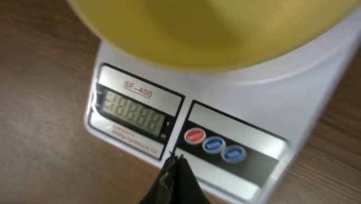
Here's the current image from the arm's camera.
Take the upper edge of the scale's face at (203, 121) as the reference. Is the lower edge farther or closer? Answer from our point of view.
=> Farther
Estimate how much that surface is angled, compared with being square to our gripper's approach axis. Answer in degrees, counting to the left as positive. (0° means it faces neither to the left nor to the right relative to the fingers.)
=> 14
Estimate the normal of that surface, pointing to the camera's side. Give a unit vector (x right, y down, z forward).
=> [-0.24, 0.17, -0.96]
